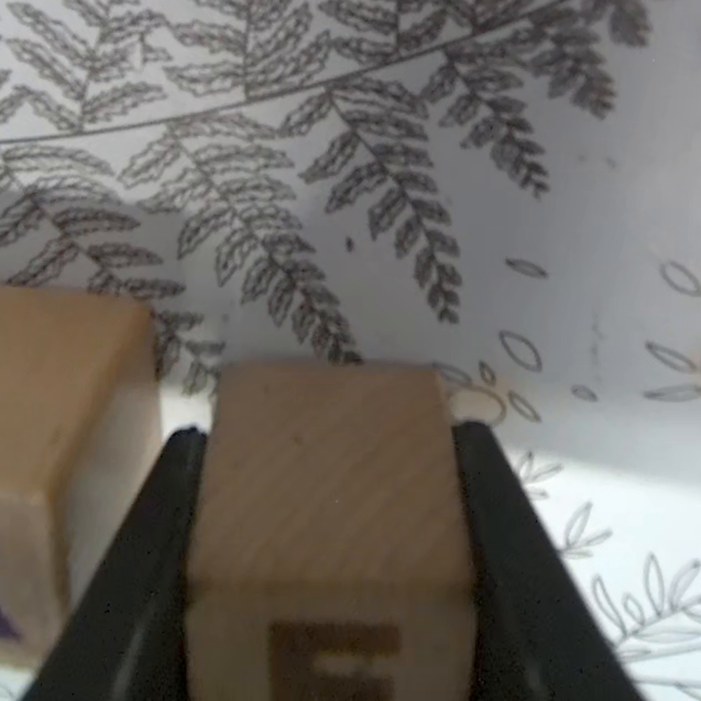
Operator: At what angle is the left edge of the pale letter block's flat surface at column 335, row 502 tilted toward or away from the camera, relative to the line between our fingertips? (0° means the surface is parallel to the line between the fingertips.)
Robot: 1 deg toward the camera
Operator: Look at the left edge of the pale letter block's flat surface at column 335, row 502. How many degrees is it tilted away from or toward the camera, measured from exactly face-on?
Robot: 3 deg toward the camera
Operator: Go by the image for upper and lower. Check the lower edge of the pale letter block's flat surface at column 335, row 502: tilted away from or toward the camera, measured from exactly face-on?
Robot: toward the camera
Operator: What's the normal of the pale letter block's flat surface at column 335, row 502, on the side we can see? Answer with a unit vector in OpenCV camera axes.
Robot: x=0.04, y=-0.78, z=-0.62
